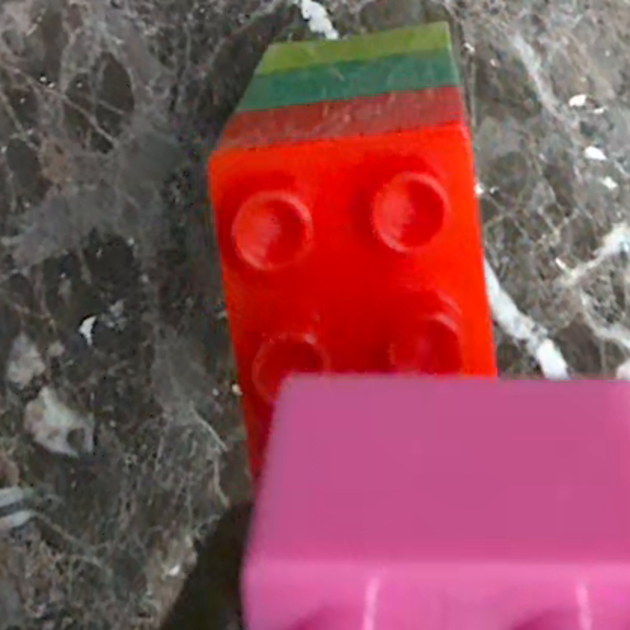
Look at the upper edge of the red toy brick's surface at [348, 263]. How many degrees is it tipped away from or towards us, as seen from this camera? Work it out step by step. Normal (right, down, forward): x=-0.09, y=0.34, z=-0.94
Result: Towards by 17 degrees.
